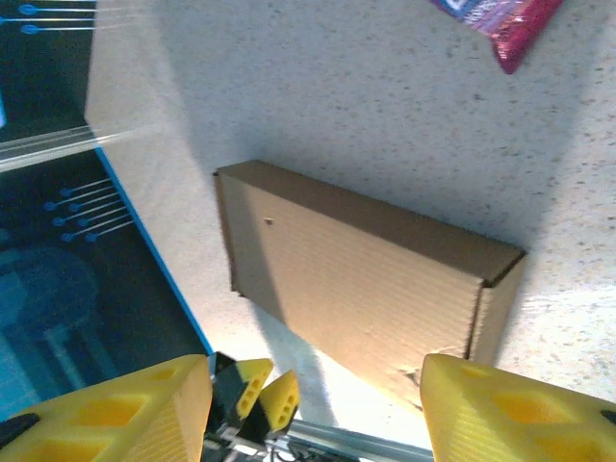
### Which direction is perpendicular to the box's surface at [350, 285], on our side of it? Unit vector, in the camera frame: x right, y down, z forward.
x=-0.70, y=0.38, z=-0.60

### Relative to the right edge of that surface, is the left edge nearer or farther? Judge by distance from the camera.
farther

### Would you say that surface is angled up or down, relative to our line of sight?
down

